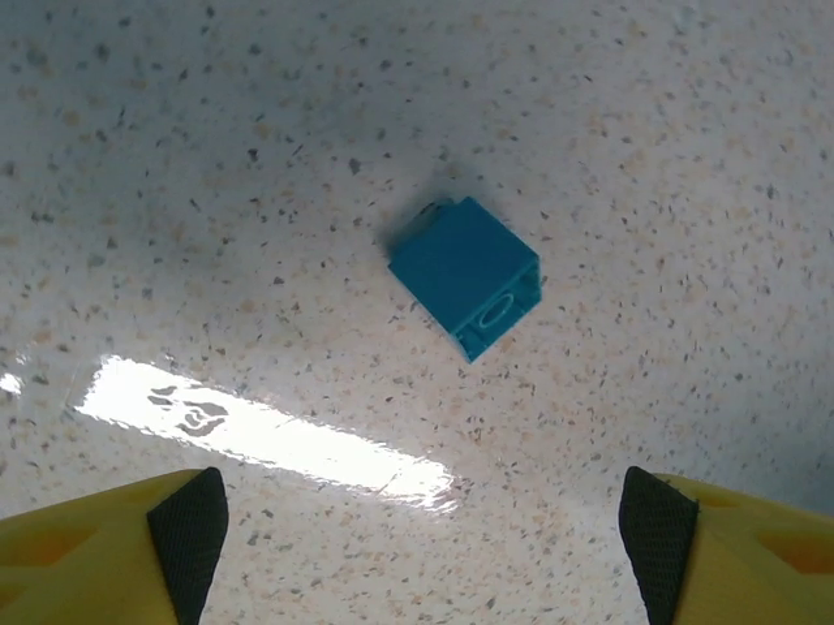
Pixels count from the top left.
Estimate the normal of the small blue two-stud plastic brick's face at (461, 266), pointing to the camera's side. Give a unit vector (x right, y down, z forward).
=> [-0.27, -0.37, -0.89]
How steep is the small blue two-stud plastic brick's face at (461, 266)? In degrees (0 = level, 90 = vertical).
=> 49°.
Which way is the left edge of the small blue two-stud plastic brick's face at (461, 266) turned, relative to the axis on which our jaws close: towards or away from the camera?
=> Away from the camera.
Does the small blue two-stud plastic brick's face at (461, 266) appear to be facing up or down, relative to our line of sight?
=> Up.
